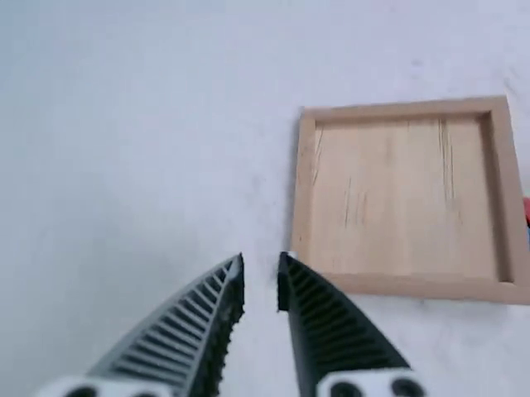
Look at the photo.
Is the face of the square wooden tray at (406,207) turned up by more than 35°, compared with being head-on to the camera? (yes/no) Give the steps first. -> Normal (right, down, forward): [-0.20, -0.34, -0.92]
Result: no
